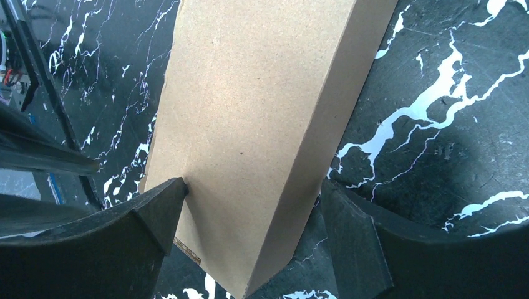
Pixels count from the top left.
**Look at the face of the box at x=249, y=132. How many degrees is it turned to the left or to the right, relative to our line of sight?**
left by 34°

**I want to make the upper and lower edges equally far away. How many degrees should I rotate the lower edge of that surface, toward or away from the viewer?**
turn it toward the viewer by 1°

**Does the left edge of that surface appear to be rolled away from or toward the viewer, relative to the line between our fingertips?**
away

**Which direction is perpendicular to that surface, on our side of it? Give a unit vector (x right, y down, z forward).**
x=-0.51, y=0.06, z=-0.86

